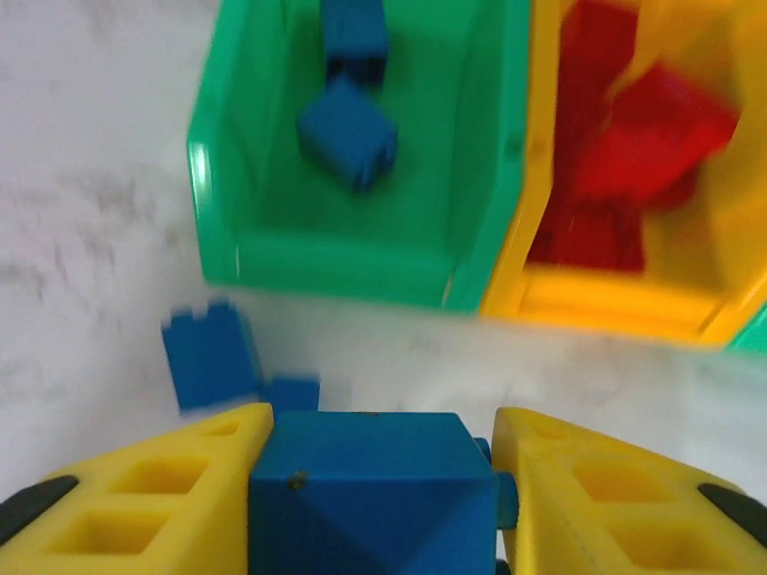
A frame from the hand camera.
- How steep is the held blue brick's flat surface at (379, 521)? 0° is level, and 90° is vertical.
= 19 degrees
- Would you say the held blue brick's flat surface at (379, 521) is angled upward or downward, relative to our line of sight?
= down
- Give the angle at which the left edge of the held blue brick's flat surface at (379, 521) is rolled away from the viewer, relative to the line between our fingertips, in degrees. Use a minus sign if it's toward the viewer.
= -2
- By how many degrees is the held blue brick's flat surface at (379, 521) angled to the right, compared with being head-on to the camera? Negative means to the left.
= 1
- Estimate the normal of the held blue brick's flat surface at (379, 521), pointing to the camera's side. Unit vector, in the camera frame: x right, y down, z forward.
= (0.03, 0.14, -0.99)
